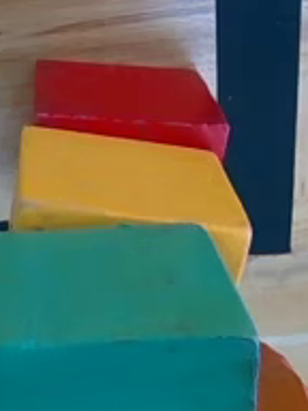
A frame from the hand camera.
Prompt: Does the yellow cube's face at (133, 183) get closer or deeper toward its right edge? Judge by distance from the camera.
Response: Deeper.

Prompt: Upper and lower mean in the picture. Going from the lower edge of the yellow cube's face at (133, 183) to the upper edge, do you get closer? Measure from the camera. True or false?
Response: False.

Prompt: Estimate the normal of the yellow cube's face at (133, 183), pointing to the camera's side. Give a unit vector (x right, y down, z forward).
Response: x=0.15, y=-0.88, z=-0.44

